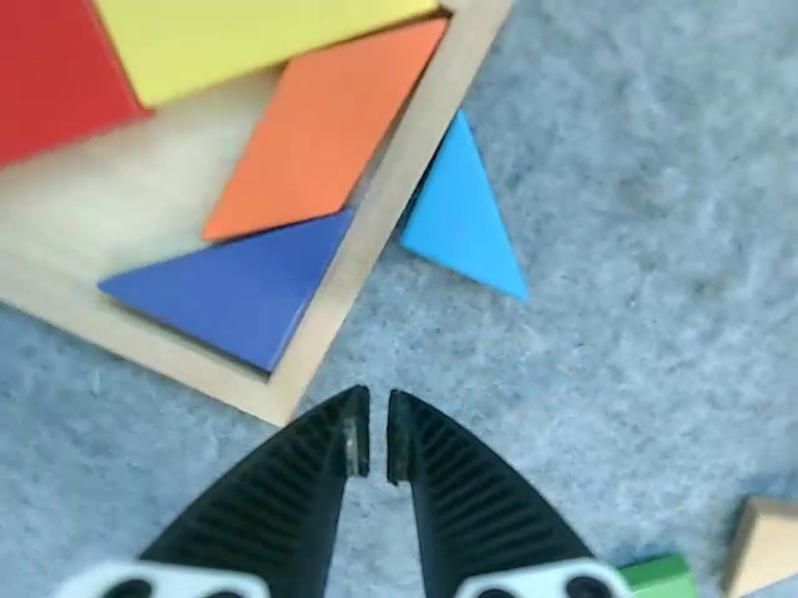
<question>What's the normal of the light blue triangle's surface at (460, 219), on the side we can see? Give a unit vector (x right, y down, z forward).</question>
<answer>[-0.01, 0.29, -0.96]</answer>
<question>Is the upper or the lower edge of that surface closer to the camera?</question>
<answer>The upper edge</answer>
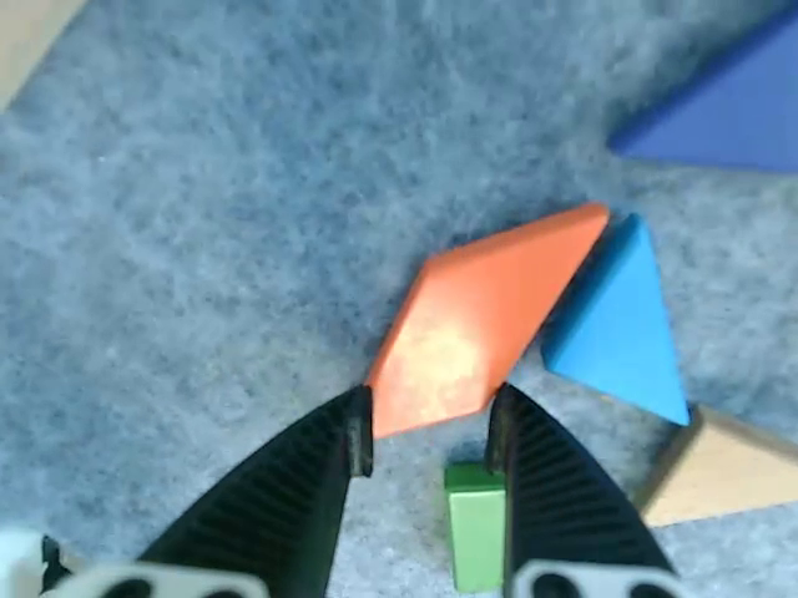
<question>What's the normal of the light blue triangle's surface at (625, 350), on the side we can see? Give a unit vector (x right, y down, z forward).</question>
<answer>[-0.08, 0.46, -0.88]</answer>
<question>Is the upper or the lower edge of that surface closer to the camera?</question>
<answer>The upper edge</answer>
